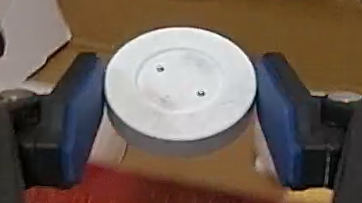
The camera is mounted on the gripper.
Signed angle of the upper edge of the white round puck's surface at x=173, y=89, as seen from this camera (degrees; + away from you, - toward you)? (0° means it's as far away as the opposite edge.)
40
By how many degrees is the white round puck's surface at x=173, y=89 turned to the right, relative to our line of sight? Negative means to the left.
-3
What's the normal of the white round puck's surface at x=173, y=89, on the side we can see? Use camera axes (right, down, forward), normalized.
[-0.03, -0.62, -0.78]
